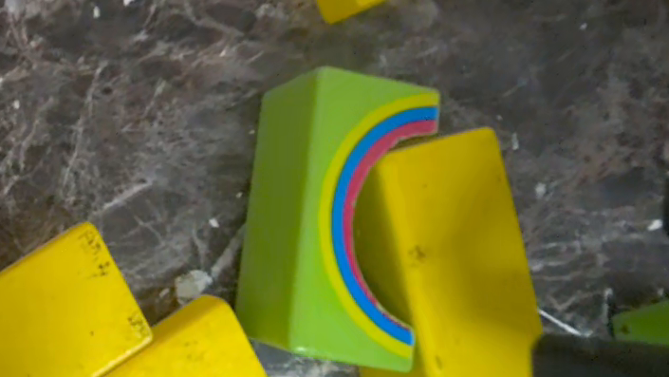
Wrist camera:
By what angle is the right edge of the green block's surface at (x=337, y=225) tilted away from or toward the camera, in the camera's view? away from the camera by 32 deg
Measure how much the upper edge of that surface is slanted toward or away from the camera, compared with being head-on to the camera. away from the camera by 1 deg
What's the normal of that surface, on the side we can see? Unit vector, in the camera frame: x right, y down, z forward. x=0.53, y=-0.06, z=-0.85
